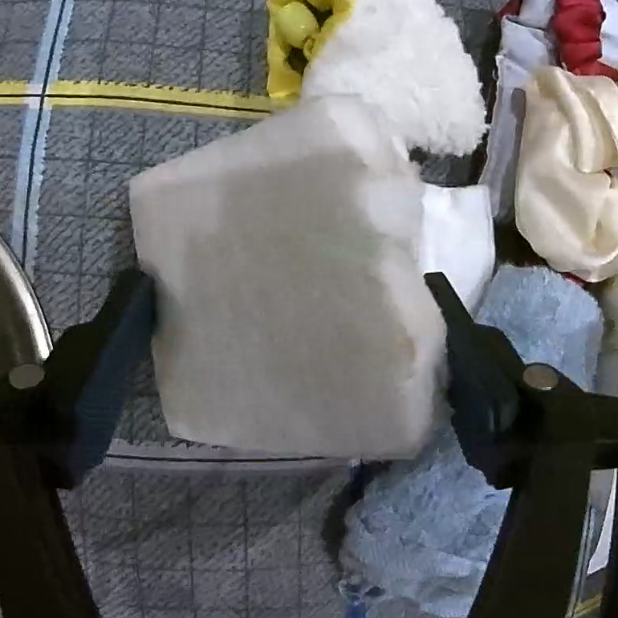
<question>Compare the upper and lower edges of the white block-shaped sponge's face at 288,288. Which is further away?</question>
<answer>Lower</answer>
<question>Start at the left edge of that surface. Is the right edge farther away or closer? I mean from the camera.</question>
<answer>Closer</answer>
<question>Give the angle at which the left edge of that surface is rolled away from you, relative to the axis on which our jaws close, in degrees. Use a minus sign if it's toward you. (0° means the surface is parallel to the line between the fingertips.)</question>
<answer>31</answer>
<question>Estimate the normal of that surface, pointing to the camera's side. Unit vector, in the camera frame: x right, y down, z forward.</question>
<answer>x=-0.46, y=0.23, z=-0.86</answer>
